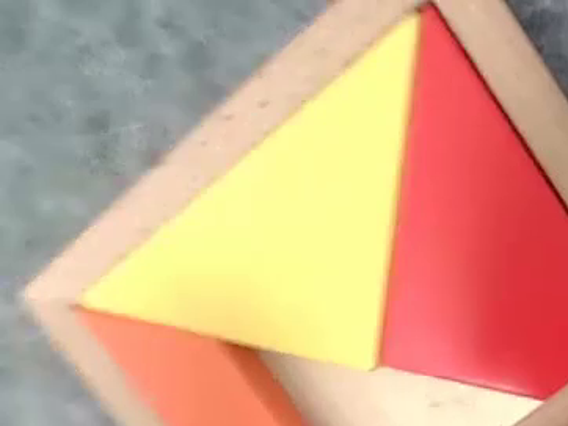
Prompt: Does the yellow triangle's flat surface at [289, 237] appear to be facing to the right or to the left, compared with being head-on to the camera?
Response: Left.

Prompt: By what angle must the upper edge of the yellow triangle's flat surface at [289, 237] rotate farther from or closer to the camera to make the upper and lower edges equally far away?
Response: Turn it 7 degrees farther from the camera.

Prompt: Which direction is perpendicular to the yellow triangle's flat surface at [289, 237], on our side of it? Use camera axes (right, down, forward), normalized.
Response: x=-0.48, y=0.08, z=-0.87

